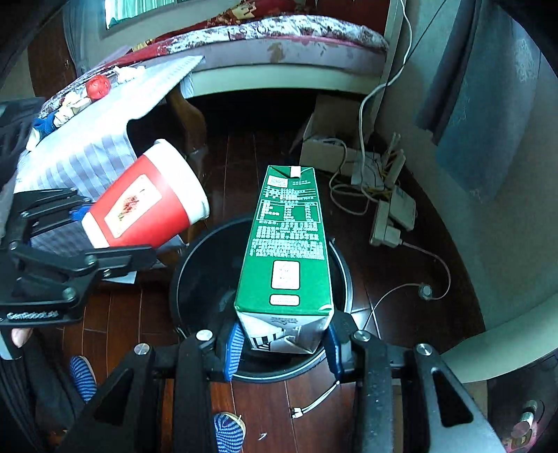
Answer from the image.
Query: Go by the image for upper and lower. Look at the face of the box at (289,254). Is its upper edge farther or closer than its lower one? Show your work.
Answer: Normal (right, down, forward): x=0.03, y=-0.77, z=-0.63
Result: Farther
